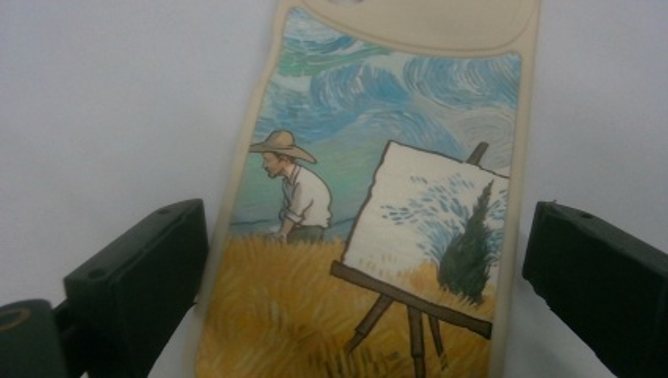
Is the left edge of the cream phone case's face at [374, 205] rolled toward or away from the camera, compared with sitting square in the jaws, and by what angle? Toward by 2°
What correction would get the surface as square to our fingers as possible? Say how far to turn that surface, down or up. Turn it down by 31°
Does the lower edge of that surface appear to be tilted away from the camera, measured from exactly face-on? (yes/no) No
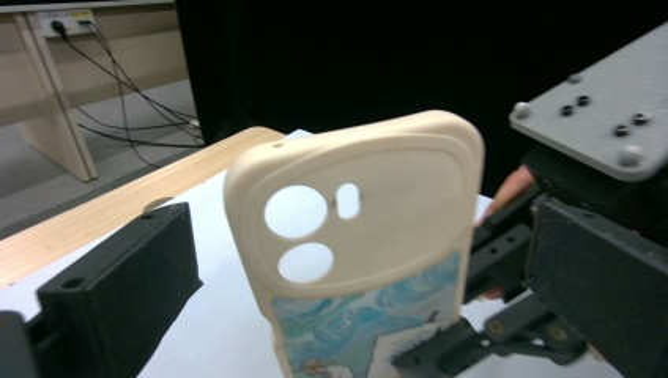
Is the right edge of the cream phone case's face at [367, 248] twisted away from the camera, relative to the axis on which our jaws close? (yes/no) Yes
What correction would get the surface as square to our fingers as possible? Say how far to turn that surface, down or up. Turn it up by 12°
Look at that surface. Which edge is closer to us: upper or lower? Upper
